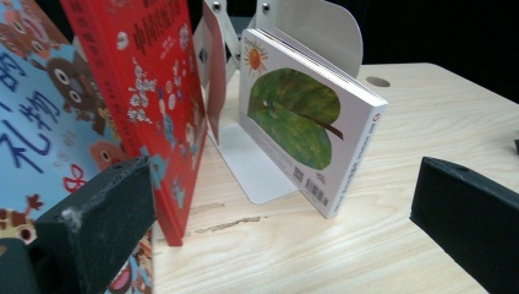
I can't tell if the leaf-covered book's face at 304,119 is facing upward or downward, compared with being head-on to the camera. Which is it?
downward
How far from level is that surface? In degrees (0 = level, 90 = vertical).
89 deg
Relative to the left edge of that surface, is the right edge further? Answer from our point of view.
no
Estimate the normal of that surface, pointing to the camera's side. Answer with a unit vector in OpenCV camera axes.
(-0.83, 0.30, -0.48)
